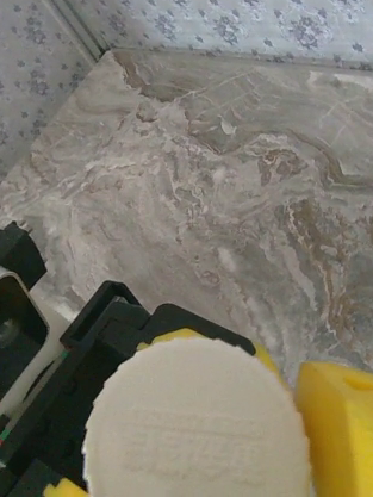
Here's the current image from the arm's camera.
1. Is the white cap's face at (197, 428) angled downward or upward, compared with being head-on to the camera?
up
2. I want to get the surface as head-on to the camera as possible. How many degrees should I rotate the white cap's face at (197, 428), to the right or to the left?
turn it left by 1°
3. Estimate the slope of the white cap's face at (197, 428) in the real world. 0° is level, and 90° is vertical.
24°
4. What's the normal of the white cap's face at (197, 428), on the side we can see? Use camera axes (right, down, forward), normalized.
[-0.01, -0.48, -0.88]
